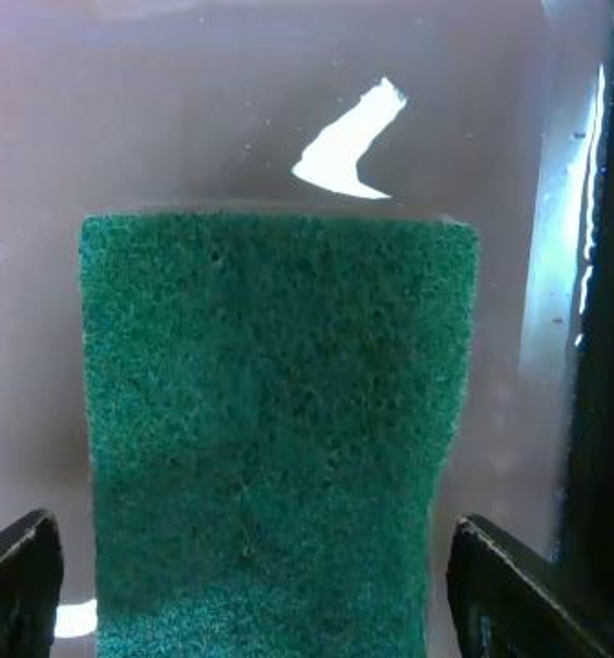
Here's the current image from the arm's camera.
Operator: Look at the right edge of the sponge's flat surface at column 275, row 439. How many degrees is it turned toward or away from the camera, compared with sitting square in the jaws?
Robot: toward the camera by 1°
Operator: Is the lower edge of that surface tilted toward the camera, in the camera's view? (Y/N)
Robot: N
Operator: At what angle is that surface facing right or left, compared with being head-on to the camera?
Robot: right by 1°
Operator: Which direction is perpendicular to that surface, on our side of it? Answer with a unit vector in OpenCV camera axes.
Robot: x=0.07, y=0.12, z=-0.99
